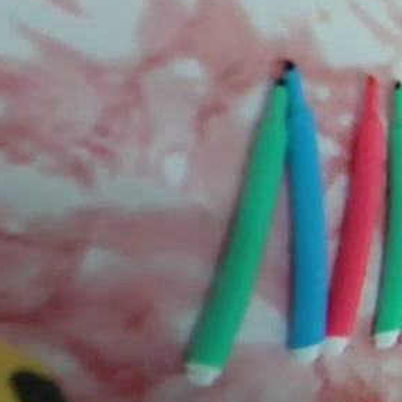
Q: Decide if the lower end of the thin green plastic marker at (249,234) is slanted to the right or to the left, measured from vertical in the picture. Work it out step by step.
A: Ends: lower (194,383); upper (280,78)
Result: Left.
